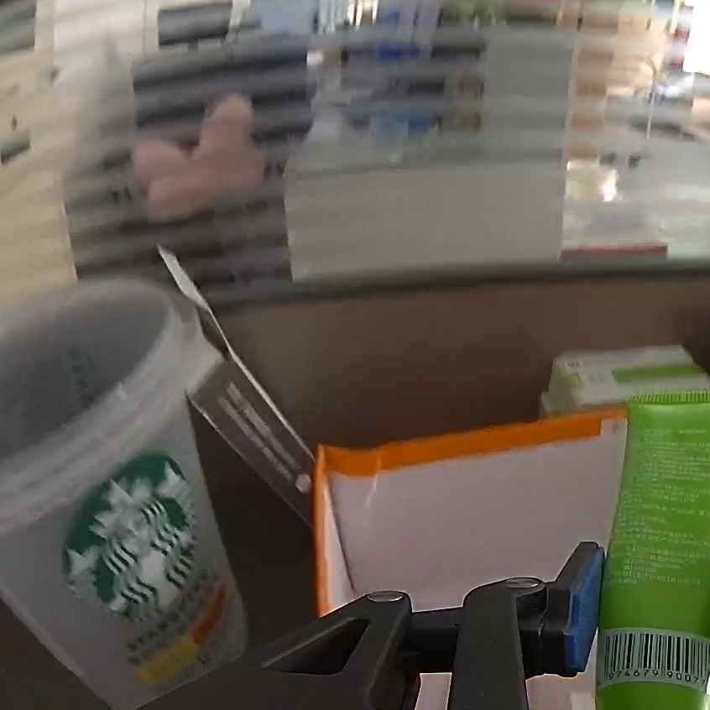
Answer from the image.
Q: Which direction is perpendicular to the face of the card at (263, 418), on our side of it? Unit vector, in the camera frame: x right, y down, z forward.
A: (0.60, 0.31, -0.73)
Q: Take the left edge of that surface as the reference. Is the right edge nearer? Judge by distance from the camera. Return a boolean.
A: False
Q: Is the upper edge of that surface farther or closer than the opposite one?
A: Closer
